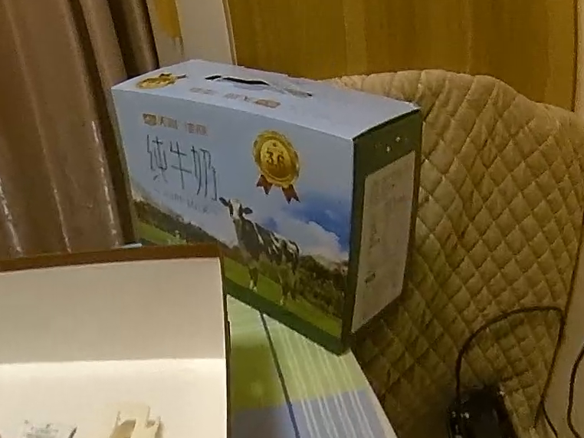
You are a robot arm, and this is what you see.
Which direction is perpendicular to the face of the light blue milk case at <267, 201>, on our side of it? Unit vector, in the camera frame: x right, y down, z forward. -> [-0.60, 0.35, -0.72]
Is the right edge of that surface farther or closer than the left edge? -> Closer
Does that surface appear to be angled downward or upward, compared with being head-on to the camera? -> Down
